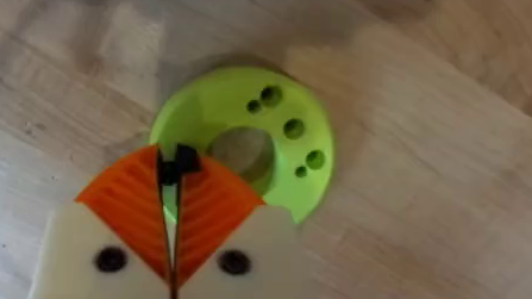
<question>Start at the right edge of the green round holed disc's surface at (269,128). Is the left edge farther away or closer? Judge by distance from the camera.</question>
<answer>Closer</answer>
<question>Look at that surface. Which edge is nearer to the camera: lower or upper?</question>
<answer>Upper</answer>
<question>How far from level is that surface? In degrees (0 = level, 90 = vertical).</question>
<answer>1°</answer>
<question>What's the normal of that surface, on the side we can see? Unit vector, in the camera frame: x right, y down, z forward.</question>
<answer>x=0.26, y=0.27, z=-0.93</answer>
